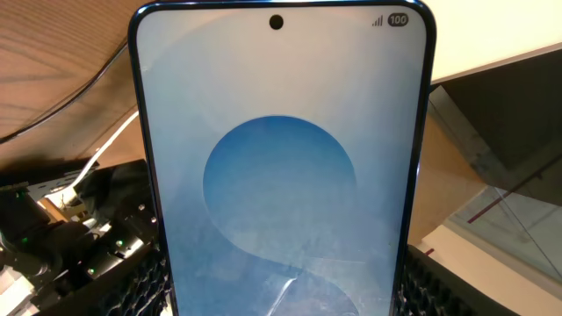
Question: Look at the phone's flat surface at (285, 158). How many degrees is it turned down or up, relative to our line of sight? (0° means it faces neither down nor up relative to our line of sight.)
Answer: 17 degrees down

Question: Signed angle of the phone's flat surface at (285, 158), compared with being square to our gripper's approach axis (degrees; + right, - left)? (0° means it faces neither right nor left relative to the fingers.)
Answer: -2

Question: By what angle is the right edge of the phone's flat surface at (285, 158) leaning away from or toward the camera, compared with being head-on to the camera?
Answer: 1 degree toward the camera

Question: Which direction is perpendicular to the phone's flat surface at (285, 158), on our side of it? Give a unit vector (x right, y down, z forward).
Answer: (-0.04, 0.29, -0.96)

